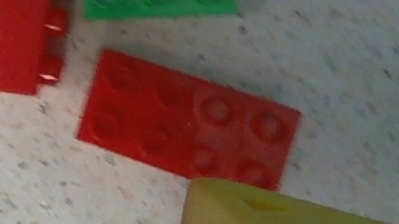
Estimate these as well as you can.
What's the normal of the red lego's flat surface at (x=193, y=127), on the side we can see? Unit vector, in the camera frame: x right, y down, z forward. [0.19, 0.15, -0.97]
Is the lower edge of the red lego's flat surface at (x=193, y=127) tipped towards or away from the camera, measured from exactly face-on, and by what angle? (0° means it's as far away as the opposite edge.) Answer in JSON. {"direction": "away", "degrees": 11}
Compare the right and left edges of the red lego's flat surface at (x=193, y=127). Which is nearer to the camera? the left edge
